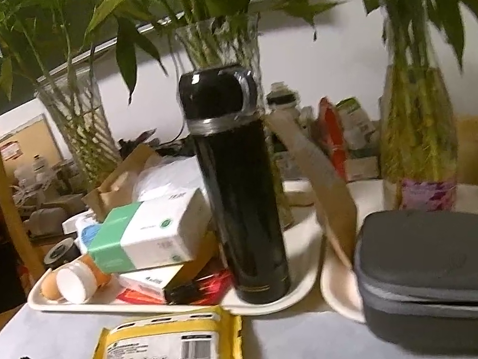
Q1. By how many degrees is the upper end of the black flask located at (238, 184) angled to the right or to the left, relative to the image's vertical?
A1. to the left by 11°

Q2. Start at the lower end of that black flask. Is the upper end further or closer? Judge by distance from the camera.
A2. closer

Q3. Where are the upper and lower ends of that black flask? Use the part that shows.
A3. (214, 66) and (260, 304)

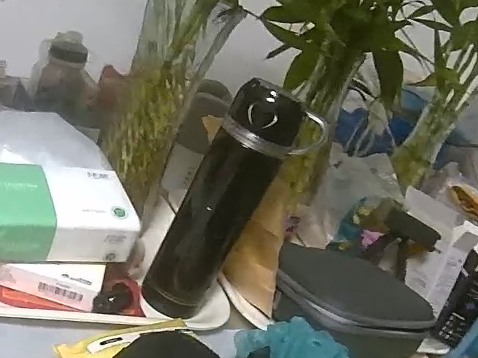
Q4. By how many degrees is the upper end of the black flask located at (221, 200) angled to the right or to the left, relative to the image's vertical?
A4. to the right by 30°

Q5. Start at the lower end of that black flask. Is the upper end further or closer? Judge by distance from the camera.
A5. closer

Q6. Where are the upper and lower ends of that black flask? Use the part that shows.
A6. (284, 90) and (158, 310)

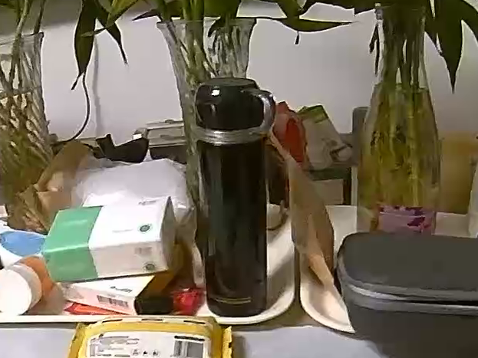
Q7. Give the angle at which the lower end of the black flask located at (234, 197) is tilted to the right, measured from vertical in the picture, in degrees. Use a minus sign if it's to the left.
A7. 1

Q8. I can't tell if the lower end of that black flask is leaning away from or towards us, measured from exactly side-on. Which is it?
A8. away from us

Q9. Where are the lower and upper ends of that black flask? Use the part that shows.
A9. (234, 317) and (232, 78)

